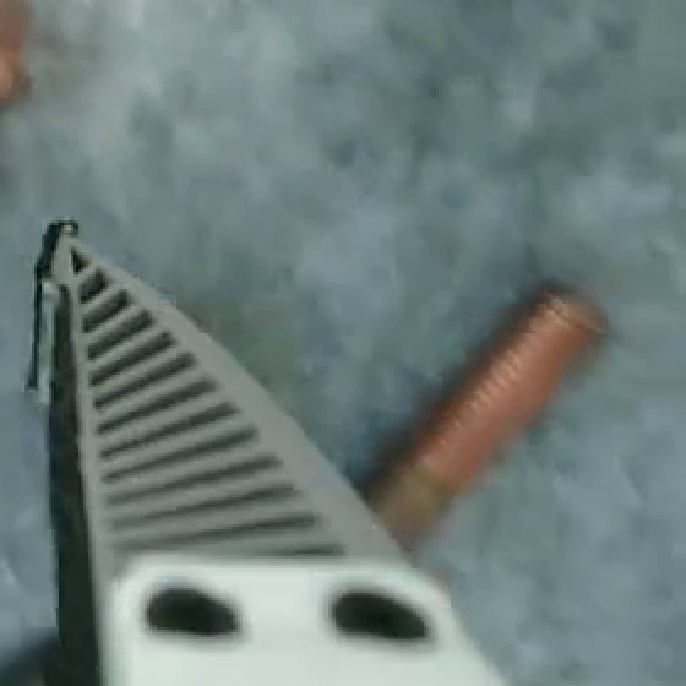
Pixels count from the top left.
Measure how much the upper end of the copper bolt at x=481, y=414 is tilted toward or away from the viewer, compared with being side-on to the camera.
12° toward the viewer

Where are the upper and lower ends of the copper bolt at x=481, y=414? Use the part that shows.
x=580, y=297 and x=383, y=528

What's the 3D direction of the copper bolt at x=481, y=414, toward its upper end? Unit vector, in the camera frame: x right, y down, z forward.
x=0.59, y=-0.77, z=-0.23

